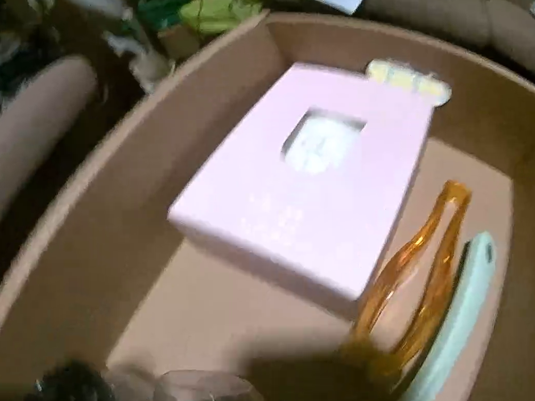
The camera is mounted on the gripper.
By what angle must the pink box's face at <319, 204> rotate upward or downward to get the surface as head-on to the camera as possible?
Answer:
Turn it 38° down.
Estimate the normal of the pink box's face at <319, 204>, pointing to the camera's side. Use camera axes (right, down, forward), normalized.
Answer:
[-0.19, -0.62, -0.76]
